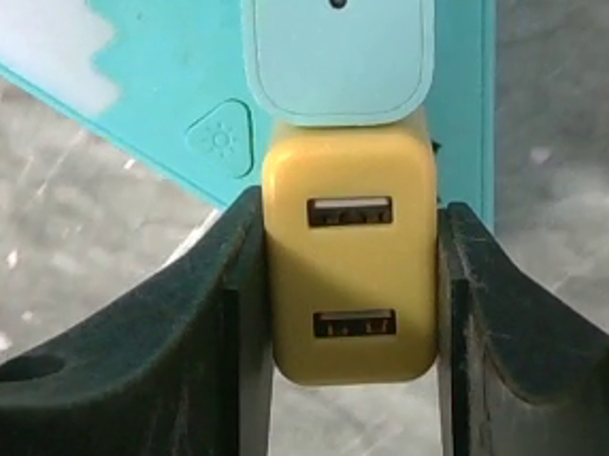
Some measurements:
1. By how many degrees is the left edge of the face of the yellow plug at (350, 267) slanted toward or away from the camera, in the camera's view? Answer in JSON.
{"direction": "away", "degrees": 2}
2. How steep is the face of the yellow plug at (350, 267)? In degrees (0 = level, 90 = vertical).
14°
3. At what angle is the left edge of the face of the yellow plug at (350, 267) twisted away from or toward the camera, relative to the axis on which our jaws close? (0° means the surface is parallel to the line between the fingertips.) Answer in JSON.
{"direction": "toward", "degrees": 1}
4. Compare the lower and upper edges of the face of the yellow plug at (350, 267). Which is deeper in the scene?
the lower edge
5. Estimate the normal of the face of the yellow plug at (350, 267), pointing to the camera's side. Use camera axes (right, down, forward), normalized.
(-0.09, 0.38, -0.92)
